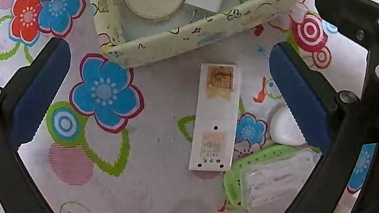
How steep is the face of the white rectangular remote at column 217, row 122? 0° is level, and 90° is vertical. 1°
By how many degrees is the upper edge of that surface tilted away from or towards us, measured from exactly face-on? towards by 7°
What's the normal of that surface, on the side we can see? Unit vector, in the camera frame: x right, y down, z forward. x=0.04, y=0.06, z=-1.00
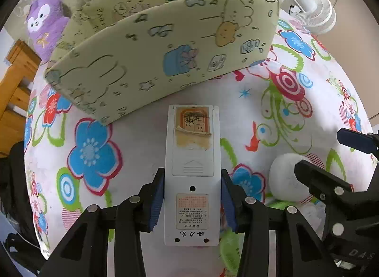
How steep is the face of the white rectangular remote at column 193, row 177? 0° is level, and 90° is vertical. 3°
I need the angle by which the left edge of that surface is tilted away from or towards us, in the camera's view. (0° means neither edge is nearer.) towards by 1°
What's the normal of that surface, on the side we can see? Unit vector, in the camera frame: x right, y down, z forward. x=-0.01, y=-0.27, z=-0.96
